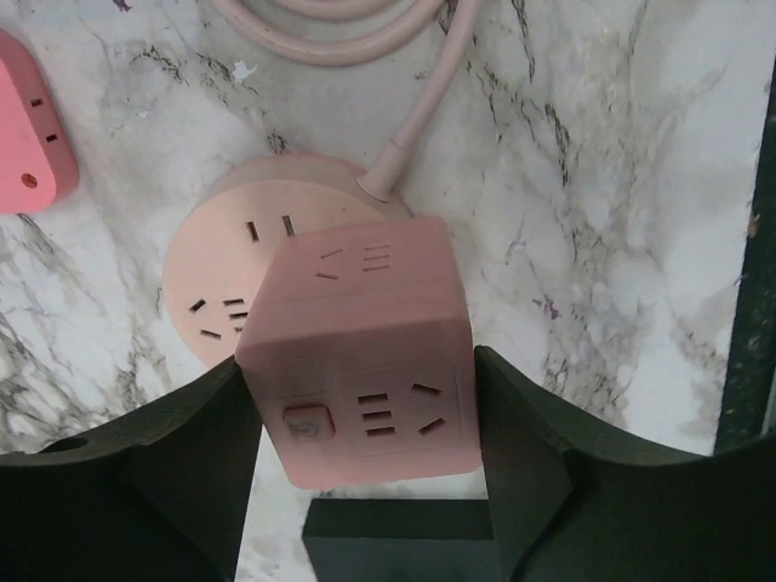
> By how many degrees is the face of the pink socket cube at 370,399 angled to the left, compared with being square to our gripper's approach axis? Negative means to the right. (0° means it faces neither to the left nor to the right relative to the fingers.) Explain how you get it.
Normal (right, down, forward): (0.01, 0.47, -0.88)
Fingers: (0.00, -0.76, 0.65)
Result: -1
